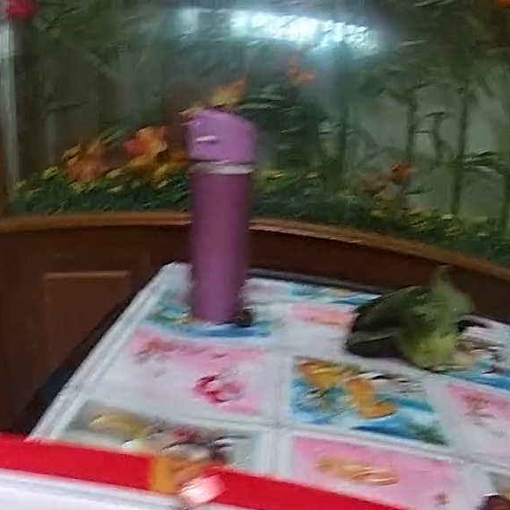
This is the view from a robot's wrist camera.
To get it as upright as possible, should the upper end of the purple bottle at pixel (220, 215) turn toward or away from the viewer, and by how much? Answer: turn it away from the viewer by 2 degrees
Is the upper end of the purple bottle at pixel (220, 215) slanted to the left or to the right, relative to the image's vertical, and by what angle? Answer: right by 2 degrees
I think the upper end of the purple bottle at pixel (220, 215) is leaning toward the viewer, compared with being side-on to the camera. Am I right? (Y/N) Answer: Y
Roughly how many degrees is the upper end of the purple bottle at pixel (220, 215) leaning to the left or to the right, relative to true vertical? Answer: left by 3 degrees
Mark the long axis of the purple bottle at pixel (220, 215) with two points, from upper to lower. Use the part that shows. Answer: (223, 110) and (215, 323)
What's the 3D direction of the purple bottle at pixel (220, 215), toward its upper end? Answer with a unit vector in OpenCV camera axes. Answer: (0.08, -0.97, -0.23)
